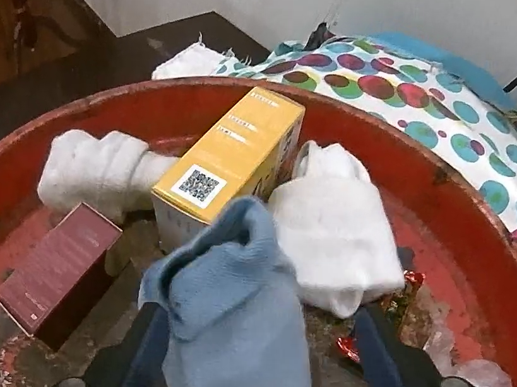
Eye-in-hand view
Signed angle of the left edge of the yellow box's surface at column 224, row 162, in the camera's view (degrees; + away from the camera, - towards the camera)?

-4

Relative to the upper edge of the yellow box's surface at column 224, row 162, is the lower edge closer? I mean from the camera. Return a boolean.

True

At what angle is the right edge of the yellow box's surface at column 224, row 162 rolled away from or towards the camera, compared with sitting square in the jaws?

8 deg away from the camera.

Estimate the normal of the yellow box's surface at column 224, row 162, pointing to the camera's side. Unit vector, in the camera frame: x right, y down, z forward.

[0.13, -0.59, -0.80]

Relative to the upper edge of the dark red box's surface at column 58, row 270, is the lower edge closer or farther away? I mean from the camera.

Closer.

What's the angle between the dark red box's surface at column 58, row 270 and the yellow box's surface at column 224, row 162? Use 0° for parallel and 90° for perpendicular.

2 deg.

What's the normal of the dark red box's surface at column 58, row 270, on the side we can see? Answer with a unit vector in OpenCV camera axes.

[0.16, -0.58, -0.80]

